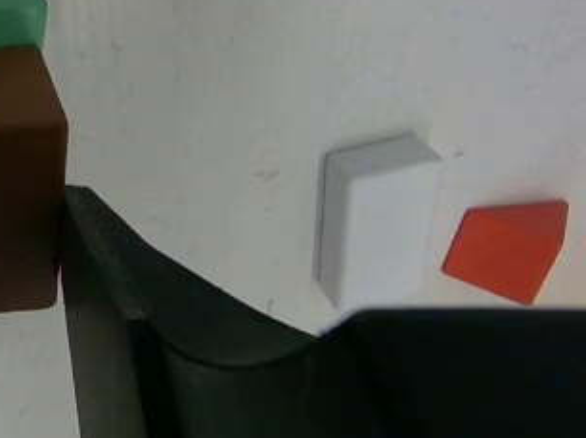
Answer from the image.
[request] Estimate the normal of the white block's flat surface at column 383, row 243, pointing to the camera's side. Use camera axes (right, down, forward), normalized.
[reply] x=0.33, y=0.64, z=-0.69
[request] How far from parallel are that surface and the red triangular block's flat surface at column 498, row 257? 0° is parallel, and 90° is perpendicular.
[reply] 38°.
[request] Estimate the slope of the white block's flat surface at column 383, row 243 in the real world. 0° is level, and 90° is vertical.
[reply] 6°.
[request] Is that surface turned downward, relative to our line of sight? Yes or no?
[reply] Yes.
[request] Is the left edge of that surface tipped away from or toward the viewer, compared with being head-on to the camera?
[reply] Toward the viewer.
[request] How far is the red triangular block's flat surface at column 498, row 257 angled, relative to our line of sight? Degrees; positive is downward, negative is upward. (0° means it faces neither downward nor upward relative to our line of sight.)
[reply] 31
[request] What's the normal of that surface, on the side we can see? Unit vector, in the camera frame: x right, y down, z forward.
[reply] x=-0.28, y=0.49, z=-0.83
